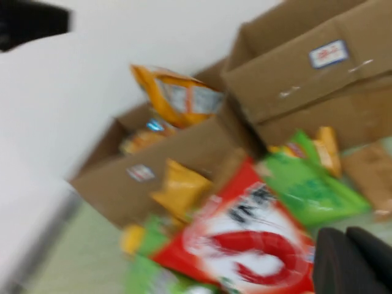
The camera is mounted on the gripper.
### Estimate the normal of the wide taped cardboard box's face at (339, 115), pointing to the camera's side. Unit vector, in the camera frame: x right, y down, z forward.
[-0.13, 0.68, -0.72]

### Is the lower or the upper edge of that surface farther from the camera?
lower

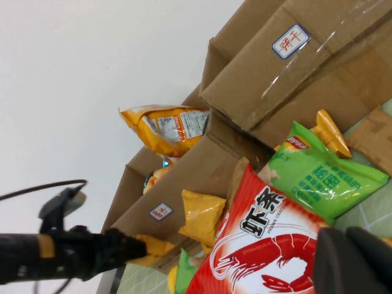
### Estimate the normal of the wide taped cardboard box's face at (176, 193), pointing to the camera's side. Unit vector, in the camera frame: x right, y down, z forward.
[-0.01, 0.56, -0.83]

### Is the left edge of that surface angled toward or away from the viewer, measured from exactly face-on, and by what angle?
away by 4°

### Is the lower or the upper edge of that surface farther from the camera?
lower

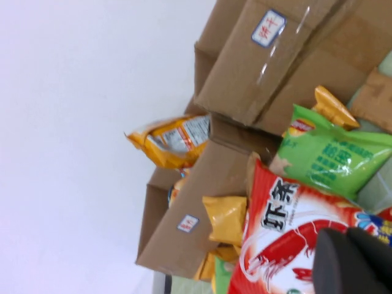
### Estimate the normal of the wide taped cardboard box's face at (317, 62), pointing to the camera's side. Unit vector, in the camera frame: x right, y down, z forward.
[0.13, 0.64, -0.76]

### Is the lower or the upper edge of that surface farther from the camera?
lower

